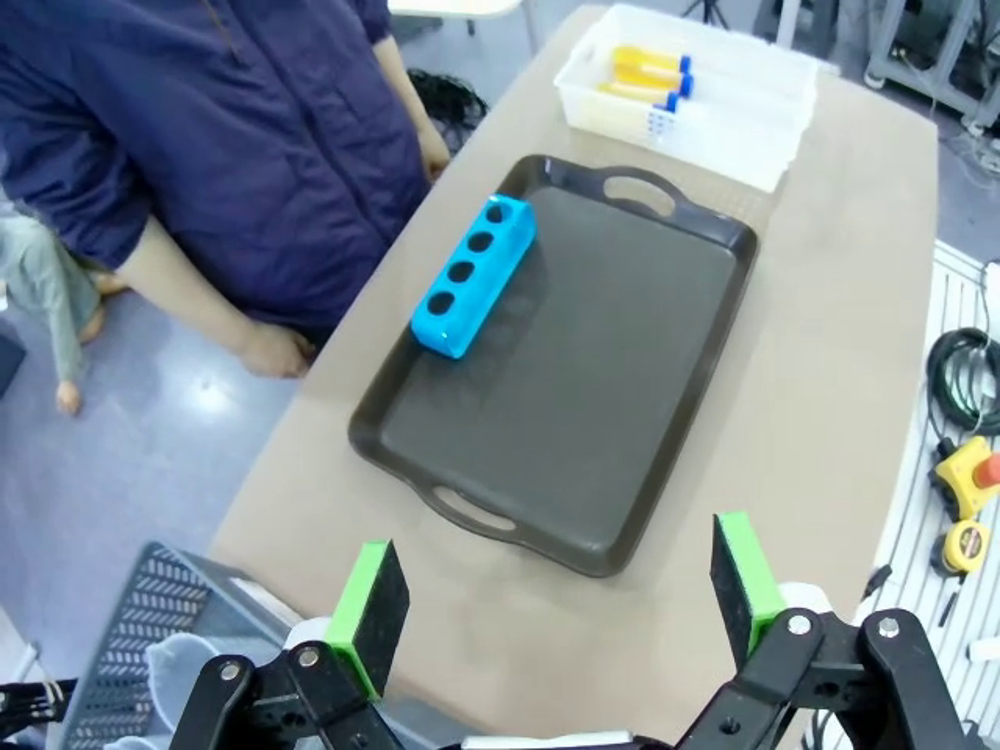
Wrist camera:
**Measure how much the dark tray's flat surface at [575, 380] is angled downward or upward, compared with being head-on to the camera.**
22° upward

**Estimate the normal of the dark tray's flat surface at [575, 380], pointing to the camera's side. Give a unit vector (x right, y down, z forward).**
(-0.15, -0.38, -0.91)

